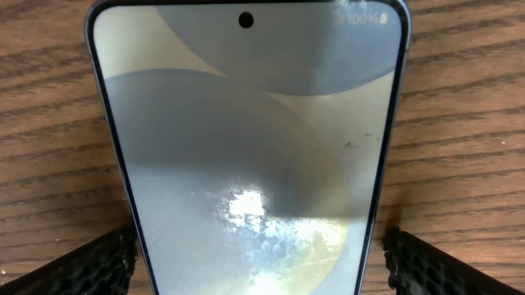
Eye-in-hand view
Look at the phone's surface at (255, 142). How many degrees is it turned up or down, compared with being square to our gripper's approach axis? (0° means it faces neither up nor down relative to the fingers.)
up by 2 degrees
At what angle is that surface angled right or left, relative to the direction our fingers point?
right by 1 degree
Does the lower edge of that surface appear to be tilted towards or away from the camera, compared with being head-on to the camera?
away
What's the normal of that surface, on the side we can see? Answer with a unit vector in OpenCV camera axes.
x=0.02, y=0.41, z=-0.91
